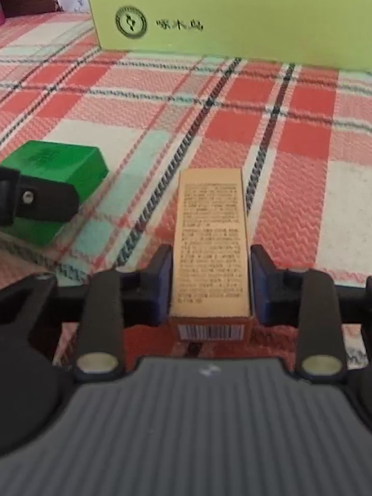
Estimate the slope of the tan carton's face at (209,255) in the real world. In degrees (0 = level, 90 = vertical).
1°
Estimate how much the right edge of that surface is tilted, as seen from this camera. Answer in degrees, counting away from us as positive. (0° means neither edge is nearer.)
-4
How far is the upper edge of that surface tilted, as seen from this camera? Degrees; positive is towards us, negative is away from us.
-35
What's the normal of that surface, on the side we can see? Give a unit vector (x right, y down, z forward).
x=-0.10, y=-0.59, z=-0.80
